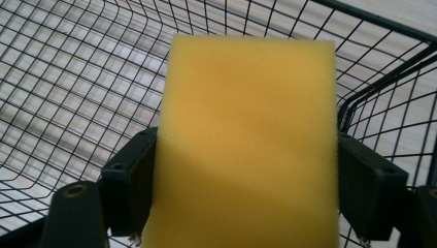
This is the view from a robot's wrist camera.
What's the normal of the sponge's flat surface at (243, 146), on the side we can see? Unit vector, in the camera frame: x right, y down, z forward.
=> (-0.05, -0.17, -0.98)
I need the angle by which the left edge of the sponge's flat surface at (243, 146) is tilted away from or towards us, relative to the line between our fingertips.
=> 3° away from us
